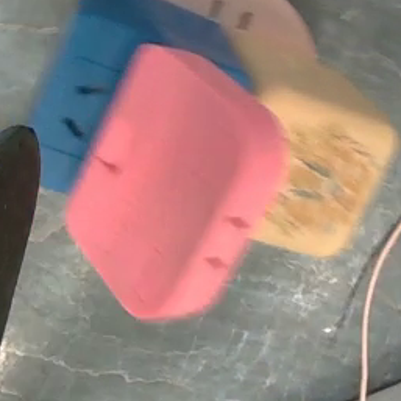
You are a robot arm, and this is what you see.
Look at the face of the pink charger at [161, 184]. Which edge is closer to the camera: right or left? Right
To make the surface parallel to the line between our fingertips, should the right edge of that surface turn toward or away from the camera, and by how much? Turn it 39° away from the camera
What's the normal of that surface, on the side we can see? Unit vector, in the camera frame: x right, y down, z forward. x=-0.68, y=0.03, z=-0.74
